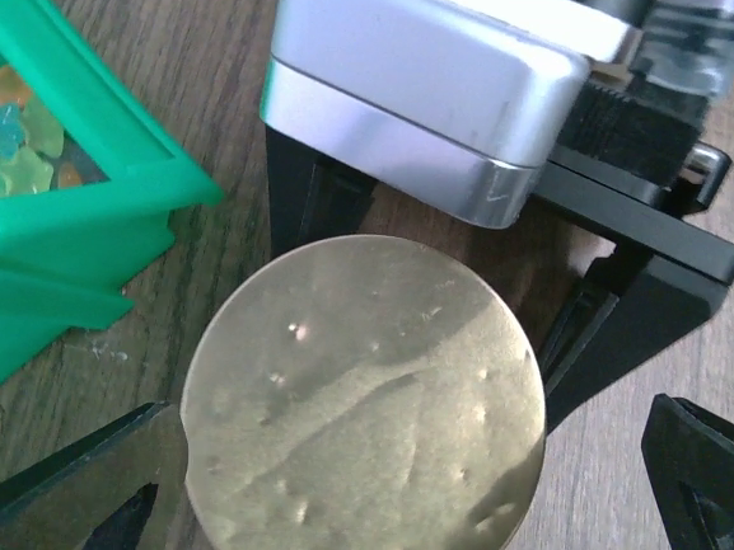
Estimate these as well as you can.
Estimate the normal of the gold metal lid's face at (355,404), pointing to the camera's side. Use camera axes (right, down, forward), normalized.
[-0.09, -0.25, -0.96]
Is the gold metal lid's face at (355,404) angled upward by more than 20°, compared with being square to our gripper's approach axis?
yes
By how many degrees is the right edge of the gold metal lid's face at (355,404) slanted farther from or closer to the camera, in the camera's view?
6° closer to the camera
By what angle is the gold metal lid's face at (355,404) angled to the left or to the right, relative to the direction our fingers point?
1° to the right
